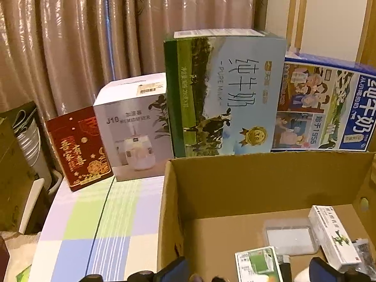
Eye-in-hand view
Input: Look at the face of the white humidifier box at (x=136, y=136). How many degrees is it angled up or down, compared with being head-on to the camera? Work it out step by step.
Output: Normal (right, down, forward): x=0.06, y=0.53, z=-0.85
Result: 31 deg down
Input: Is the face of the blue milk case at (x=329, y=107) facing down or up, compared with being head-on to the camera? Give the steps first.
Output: Normal (right, down, forward): x=-0.06, y=0.51, z=-0.86
Result: down
